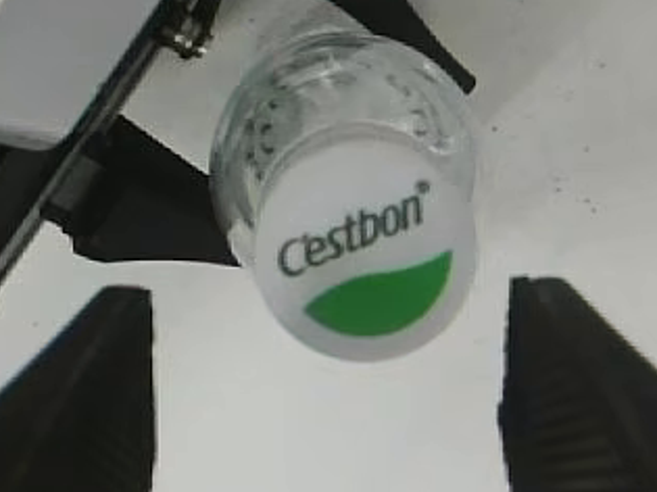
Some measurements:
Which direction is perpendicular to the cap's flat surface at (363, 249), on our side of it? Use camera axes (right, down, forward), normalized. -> [0.00, 0.17, -0.99]
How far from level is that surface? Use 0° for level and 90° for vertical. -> 4°
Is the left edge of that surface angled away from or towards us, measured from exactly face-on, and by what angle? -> towards by 2°
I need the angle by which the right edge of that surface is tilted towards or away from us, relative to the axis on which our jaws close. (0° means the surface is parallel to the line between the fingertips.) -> towards by 1°
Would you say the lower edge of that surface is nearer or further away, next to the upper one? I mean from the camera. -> further away
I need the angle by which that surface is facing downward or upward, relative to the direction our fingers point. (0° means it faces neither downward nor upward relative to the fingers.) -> up by 20°
